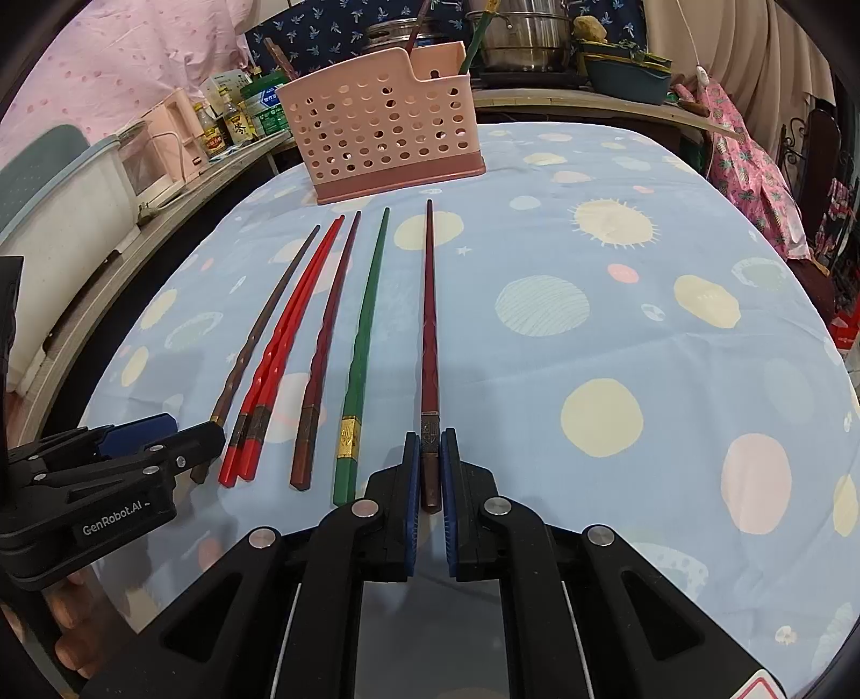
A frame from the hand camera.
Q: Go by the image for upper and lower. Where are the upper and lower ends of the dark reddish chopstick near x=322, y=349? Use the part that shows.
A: x=358, y=211 and x=299, y=490
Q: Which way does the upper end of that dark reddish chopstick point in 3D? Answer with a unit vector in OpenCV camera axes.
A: x=-0.04, y=-0.75, z=0.66
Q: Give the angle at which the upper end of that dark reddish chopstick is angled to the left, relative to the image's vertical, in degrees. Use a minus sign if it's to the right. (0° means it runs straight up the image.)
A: -12
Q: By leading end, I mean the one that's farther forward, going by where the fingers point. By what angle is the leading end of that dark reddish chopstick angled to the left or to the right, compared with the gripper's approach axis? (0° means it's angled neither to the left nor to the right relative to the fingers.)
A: 3 degrees left
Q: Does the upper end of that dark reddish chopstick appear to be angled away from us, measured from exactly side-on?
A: yes
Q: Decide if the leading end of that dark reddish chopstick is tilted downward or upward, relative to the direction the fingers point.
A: up
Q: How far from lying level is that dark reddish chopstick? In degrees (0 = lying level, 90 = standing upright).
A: 0 degrees
